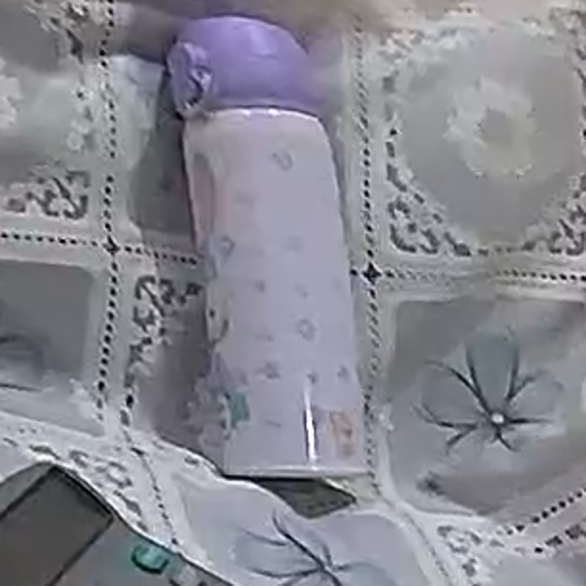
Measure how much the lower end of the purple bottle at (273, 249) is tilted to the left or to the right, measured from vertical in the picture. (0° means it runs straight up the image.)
To the right by 6 deg.
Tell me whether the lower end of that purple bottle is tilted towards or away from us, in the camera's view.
Towards us.
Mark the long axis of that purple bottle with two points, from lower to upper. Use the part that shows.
(289, 486) and (240, 15)
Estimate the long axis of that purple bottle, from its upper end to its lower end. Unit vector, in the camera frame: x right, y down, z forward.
x=0.03, y=0.99, z=-0.13
